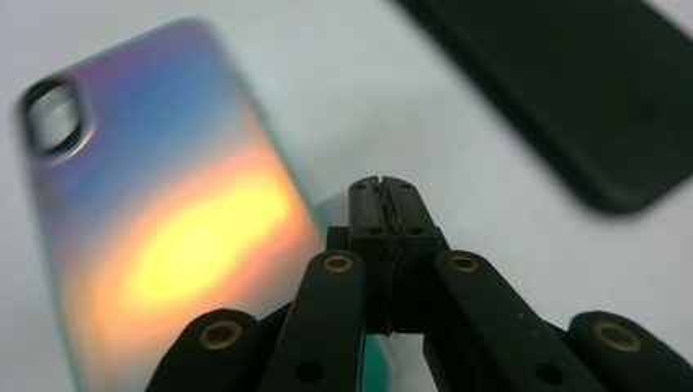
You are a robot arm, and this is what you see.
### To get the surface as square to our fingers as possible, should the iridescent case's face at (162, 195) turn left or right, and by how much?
Turn it 1 degree right

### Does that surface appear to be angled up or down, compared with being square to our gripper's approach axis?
Up

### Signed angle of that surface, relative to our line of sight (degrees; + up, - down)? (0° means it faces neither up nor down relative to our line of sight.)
23

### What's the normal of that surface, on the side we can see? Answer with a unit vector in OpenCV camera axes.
[-0.02, -0.34, -0.94]

